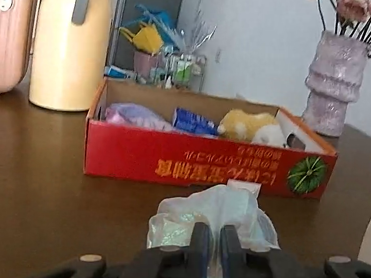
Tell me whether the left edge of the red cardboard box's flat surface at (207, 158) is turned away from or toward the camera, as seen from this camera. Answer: Toward
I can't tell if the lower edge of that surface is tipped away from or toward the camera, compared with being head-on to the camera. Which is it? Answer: Away
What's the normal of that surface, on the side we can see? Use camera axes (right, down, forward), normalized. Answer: [0.11, 0.42, -0.90]
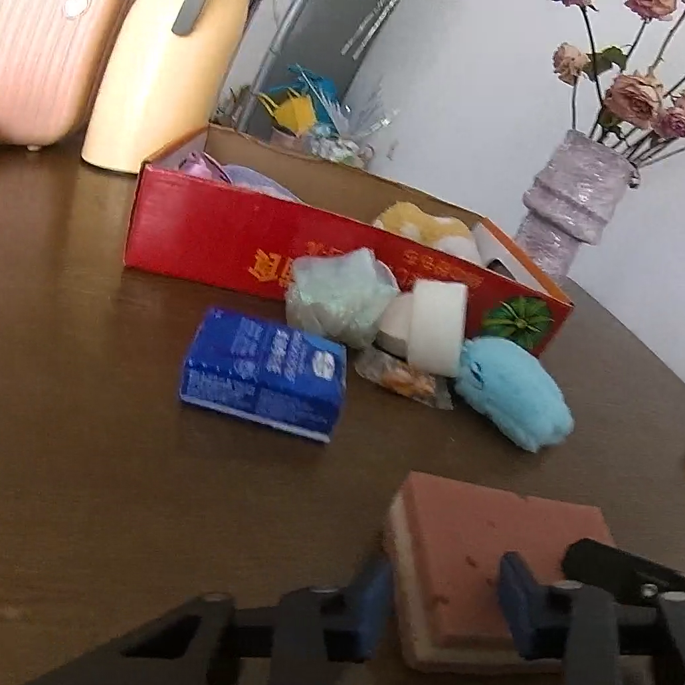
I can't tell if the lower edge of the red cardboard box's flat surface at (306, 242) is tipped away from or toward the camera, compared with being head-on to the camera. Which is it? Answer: Away
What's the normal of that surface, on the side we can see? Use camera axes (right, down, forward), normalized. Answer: [0.08, 0.58, -0.81]
